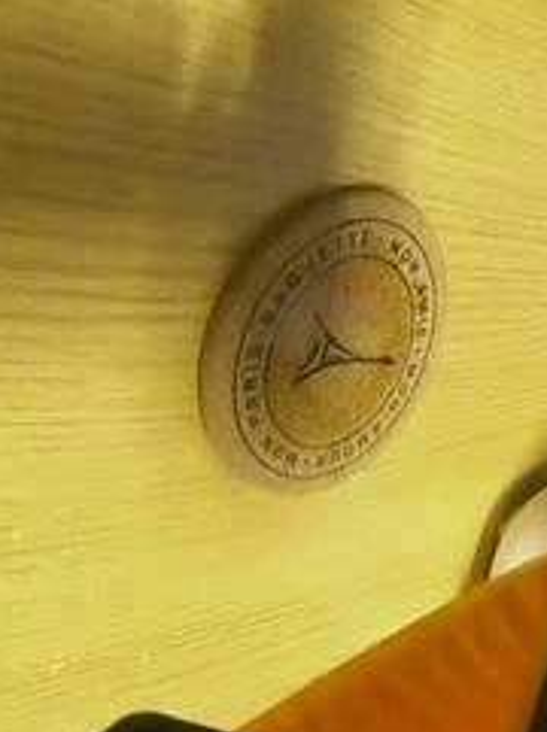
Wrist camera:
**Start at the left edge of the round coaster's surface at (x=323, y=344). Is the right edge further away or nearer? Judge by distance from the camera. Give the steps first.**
Normal (right, down, forward): x=0.67, y=0.31, z=-0.67
Result: Further away.

